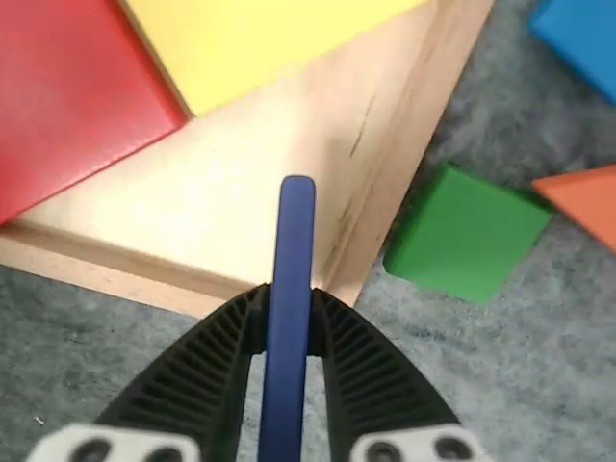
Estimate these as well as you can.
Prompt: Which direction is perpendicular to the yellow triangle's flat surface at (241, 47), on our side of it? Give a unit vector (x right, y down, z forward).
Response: (-0.09, 0.42, -0.90)

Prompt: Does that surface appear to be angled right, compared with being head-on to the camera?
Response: Nope.

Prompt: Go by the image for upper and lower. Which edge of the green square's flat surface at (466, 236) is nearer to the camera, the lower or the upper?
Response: The upper edge.

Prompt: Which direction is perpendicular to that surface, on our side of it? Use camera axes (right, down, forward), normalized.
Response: (-0.06, 0.41, -0.91)

